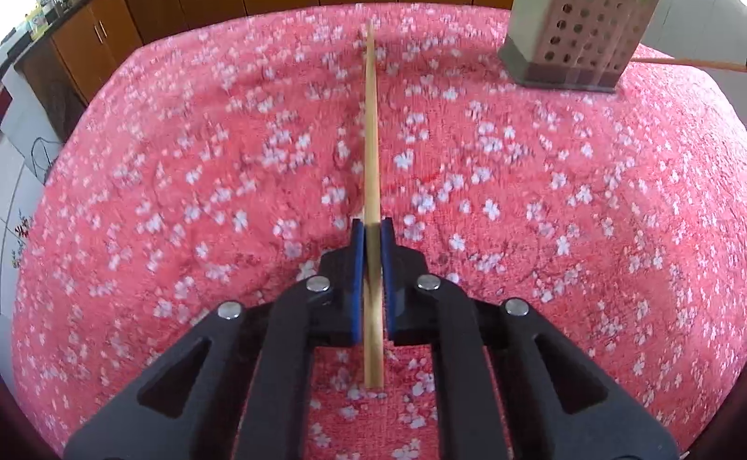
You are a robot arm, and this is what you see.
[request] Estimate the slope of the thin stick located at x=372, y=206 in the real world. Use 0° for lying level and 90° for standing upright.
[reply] 0 deg
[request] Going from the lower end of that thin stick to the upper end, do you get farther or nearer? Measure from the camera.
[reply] farther
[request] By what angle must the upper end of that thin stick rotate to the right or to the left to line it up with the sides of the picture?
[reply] turn it right by 1 deg
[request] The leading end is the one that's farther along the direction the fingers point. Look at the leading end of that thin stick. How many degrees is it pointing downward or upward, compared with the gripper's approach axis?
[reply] up by 37 deg
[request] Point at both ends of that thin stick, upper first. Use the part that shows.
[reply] x=370, y=23 and x=375, y=387
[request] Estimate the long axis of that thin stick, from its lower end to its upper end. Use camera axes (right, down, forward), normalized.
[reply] [-0.01, -0.92, 0.39]
